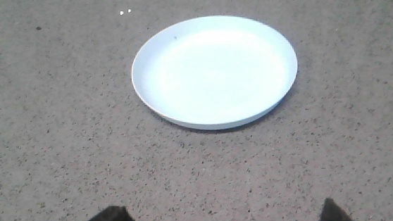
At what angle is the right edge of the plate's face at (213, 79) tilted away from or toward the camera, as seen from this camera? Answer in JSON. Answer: {"direction": "toward", "degrees": 6}
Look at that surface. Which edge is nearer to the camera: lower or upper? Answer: lower
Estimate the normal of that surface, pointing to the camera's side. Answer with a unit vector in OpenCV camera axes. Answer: (-0.11, -0.68, -0.72)
